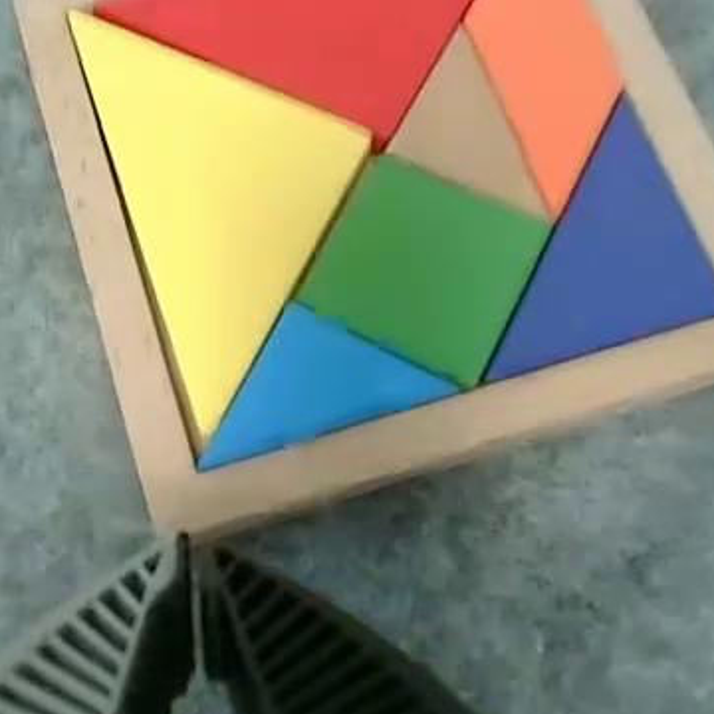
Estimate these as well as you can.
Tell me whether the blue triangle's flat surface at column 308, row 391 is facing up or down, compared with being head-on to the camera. up
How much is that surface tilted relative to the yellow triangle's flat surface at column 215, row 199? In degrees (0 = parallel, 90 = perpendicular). 1°
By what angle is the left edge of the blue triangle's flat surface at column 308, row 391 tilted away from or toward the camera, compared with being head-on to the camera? 1° toward the camera
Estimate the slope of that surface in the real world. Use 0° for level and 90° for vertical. 0°
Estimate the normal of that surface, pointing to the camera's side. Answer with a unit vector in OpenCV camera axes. (0.06, -0.34, -0.94)
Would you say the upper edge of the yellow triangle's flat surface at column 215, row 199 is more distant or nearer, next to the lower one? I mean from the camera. more distant
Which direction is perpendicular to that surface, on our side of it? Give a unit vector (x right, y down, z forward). (0.07, -0.32, -0.94)
